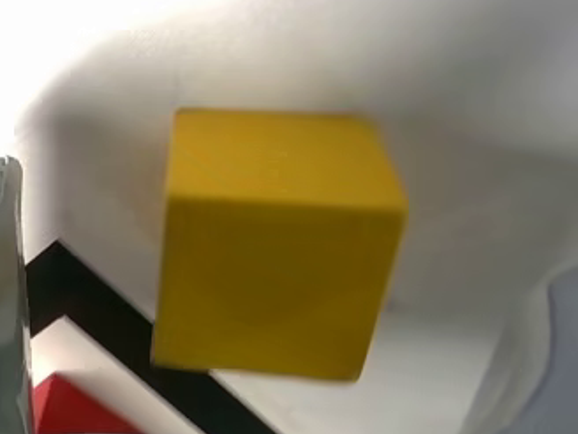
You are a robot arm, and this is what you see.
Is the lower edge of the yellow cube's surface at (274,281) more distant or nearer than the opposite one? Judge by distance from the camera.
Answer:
more distant
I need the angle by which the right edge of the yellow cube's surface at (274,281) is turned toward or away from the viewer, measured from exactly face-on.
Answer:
5° away from the viewer
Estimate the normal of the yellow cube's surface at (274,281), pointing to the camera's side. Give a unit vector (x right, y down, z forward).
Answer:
[0.10, 0.49, -0.87]
